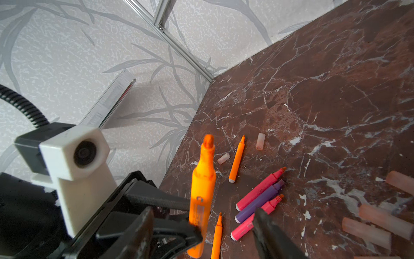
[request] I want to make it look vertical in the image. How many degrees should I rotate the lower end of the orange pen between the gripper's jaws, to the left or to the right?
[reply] turn it 5 degrees to the right
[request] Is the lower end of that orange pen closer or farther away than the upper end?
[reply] farther away
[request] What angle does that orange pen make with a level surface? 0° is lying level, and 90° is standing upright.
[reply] 36 degrees
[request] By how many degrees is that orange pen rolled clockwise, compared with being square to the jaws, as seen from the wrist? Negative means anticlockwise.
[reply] 3
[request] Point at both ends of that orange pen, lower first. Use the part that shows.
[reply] (197,258) and (208,134)
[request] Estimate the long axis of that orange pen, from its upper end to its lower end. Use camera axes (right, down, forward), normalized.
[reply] (-0.08, 0.91, 0.42)
